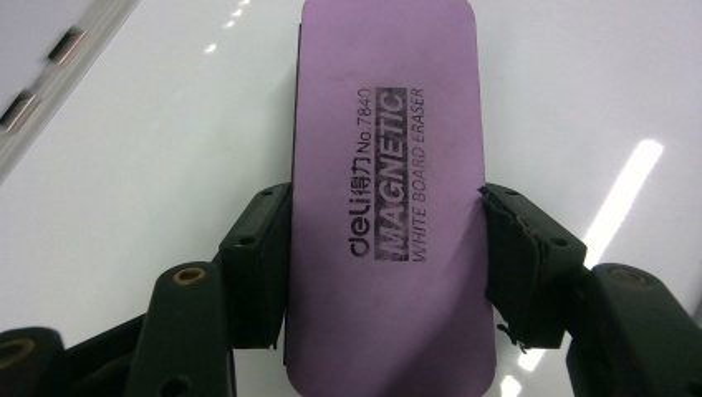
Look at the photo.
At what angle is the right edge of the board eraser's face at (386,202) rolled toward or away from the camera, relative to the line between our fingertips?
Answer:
away from the camera by 2°
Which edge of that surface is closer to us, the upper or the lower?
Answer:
the lower edge
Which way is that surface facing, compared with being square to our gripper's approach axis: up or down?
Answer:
up
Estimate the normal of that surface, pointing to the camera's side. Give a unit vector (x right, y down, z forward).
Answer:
(0.03, -0.20, -0.98)
